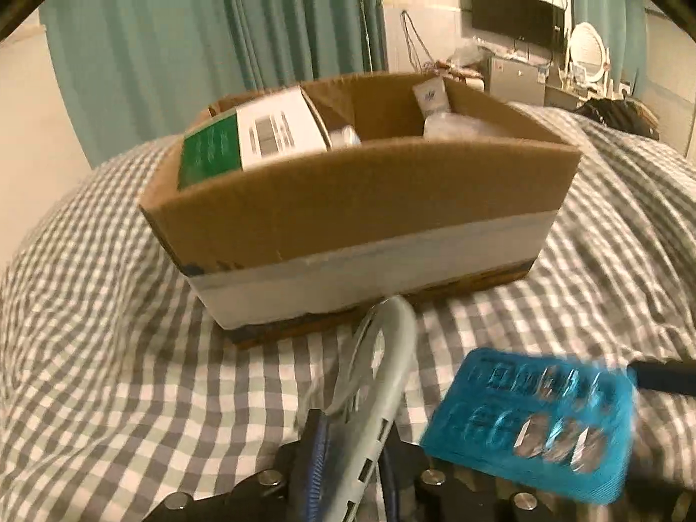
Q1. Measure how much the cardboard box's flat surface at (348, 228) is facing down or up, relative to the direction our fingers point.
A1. Down by 40 deg

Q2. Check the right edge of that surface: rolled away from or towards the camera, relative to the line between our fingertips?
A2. Away from the camera

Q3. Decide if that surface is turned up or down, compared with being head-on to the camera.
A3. Down

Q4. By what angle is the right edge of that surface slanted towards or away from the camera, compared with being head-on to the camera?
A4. Away from the camera by 18 deg

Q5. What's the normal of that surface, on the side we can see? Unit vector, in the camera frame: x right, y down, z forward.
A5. x=0.26, y=0.63, z=-0.73

